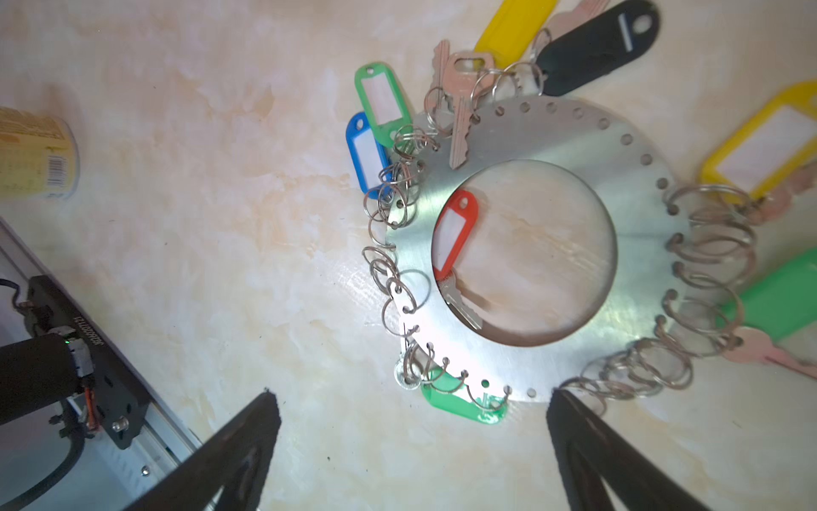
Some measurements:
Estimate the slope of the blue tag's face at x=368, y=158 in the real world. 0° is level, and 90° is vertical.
2°
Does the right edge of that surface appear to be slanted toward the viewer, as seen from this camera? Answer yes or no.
Yes
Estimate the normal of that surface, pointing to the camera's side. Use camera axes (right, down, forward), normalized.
(-0.38, 0.12, -0.92)
